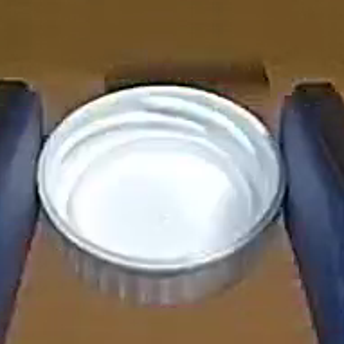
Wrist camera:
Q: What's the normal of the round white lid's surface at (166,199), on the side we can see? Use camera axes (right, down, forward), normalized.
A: [0.00, -0.42, -0.91]
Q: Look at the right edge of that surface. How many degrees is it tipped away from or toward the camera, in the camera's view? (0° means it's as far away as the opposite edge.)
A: 0 degrees
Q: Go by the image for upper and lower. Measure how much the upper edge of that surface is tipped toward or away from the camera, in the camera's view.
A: 24 degrees away
